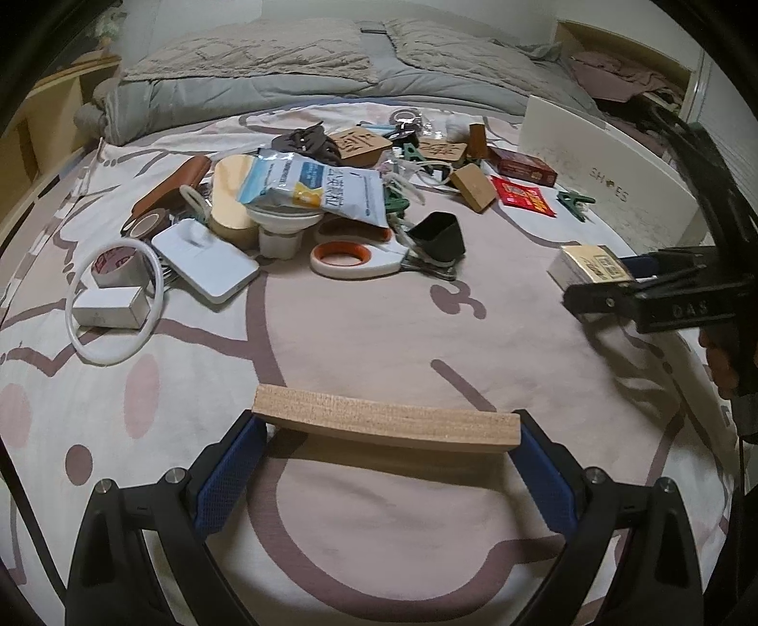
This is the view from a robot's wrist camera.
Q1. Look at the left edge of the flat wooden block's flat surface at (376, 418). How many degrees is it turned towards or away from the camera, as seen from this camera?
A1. 0°

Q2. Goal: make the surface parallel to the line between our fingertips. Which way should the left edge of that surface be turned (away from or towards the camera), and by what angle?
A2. 0°

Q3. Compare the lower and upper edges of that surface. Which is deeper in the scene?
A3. the upper edge

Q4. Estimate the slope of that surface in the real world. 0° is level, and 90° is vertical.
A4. 8°

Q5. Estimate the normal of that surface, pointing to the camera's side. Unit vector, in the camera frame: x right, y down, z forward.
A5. [0.01, -0.55, -0.84]

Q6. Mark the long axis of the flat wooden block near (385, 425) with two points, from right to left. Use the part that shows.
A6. (519, 436) and (253, 401)

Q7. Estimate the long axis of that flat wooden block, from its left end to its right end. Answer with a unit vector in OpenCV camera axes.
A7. [0.99, 0.12, -0.07]

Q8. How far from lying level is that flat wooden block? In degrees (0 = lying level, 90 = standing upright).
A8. 3°

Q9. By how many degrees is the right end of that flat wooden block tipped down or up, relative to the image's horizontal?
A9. 7° down

